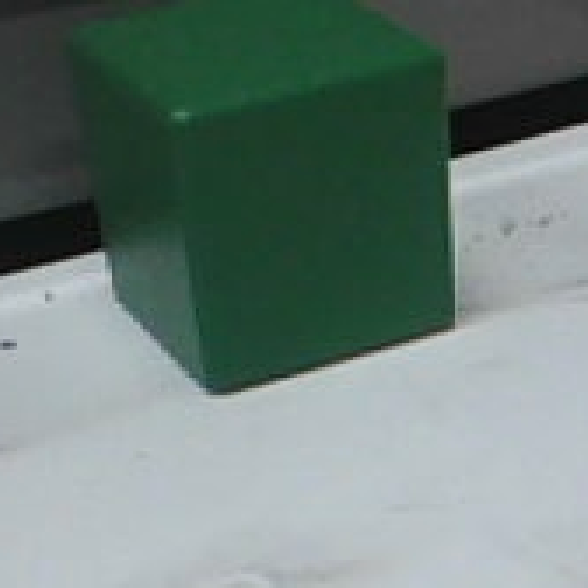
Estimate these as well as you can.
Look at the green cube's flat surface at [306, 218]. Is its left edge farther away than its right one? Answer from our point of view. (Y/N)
N
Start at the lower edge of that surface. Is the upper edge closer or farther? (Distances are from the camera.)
Closer.
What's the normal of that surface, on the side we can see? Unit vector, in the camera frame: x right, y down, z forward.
[0.42, 0.36, -0.83]
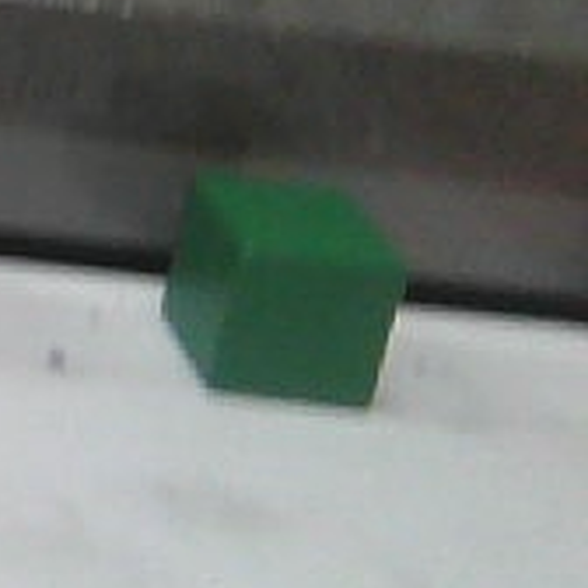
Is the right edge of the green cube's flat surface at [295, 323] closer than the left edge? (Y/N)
N
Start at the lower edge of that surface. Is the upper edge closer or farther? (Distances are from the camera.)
Closer.
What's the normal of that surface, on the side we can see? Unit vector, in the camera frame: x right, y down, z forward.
[0.31, 0.48, -0.82]
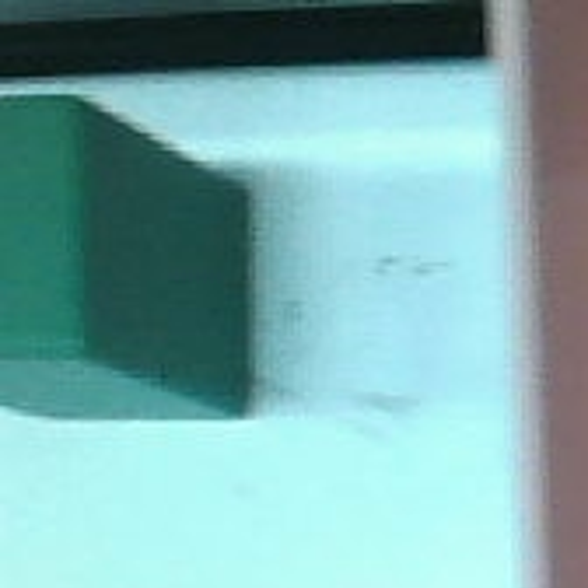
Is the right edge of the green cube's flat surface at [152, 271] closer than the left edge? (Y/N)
N
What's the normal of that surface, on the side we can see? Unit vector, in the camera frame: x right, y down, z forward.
[0.84, -0.04, -0.54]
